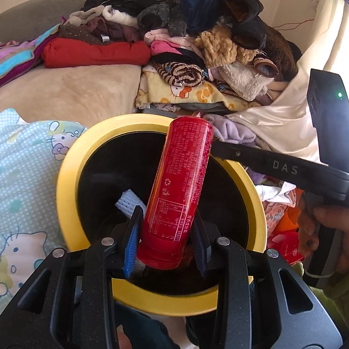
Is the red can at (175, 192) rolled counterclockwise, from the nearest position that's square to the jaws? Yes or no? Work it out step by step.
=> Ends: upper (194, 116); lower (153, 267)
Axis, lower to upper (right, down, forward): (0.26, -0.96, 0.09)
Fingers: (-0.08, -0.28, 0.96)
Result: No
